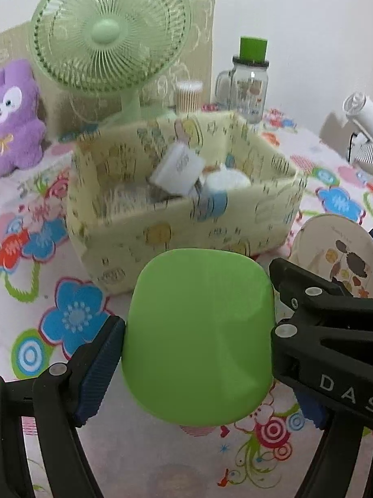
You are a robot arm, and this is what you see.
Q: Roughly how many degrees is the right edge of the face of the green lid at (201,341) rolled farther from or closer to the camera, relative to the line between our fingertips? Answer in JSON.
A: {"direction": "closer", "degrees": 2}
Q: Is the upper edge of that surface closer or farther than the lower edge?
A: Farther.
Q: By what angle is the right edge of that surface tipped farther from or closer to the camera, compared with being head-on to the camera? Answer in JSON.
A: {"direction": "none", "degrees": 0}
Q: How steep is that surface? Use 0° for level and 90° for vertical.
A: 5 degrees.
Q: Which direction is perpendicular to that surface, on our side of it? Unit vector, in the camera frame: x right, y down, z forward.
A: x=-0.05, y=-0.54, z=-0.84
